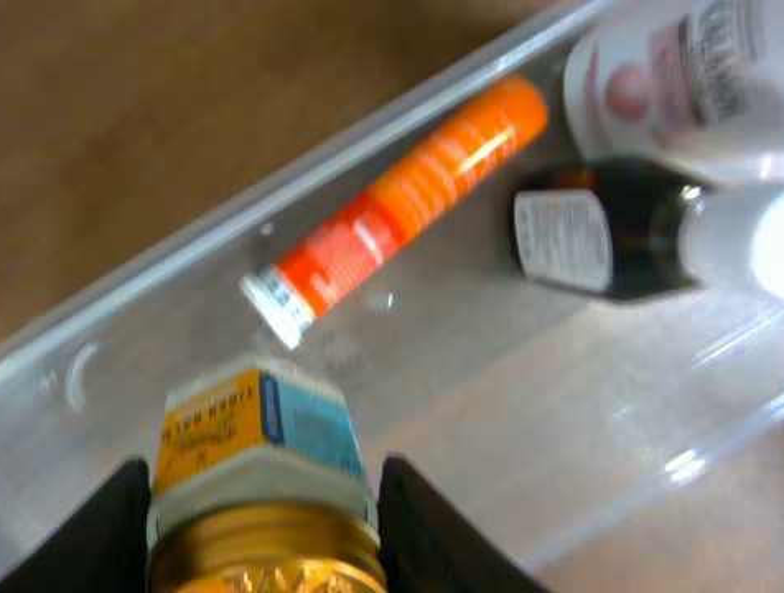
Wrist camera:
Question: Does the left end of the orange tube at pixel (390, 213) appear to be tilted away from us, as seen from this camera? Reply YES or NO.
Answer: NO

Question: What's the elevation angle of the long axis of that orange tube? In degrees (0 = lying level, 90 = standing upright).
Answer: 4°

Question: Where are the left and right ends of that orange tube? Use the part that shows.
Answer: (266, 322) and (533, 86)

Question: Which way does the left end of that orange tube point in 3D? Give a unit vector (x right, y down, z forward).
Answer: [-0.72, 0.66, -0.21]

